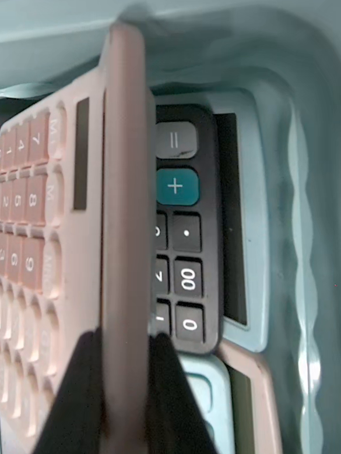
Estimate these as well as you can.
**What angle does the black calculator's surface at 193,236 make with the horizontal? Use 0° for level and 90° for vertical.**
4°

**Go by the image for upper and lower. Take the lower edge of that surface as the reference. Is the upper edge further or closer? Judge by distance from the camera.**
closer

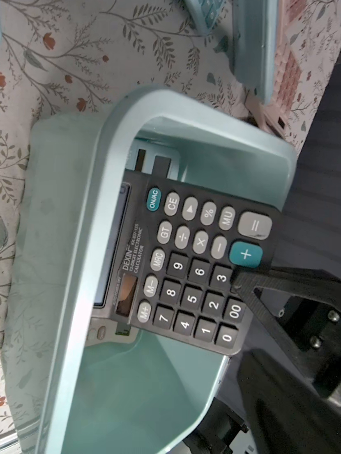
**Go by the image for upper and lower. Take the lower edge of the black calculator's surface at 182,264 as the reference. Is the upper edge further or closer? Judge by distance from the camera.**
closer

